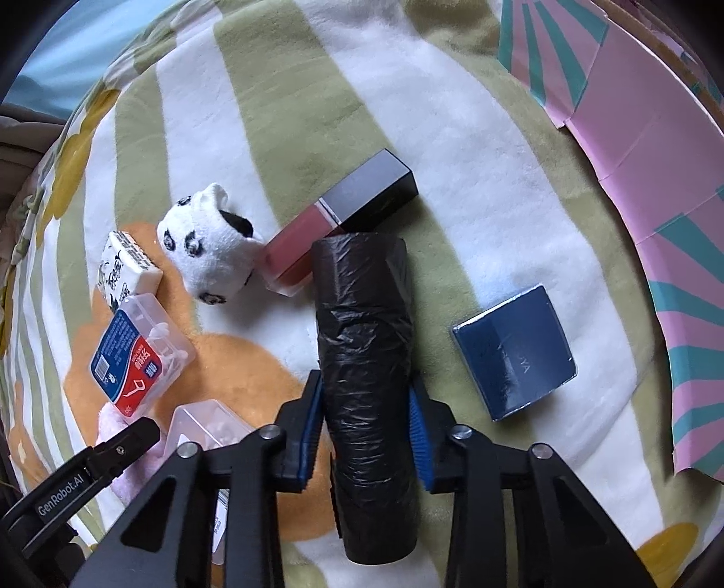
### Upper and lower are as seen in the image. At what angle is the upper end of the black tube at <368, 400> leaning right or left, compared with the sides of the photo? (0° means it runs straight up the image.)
Left by 4 degrees.

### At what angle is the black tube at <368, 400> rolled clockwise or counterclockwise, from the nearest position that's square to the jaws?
Counterclockwise by 5 degrees.

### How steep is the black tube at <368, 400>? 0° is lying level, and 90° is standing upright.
1 degree.

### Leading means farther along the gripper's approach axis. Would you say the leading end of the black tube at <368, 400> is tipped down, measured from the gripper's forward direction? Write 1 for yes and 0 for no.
0

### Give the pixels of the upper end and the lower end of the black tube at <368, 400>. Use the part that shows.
<356, 233> and <380, 563>

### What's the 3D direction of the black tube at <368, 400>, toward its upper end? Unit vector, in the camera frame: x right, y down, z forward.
x=-0.08, y=-0.99, z=0.12

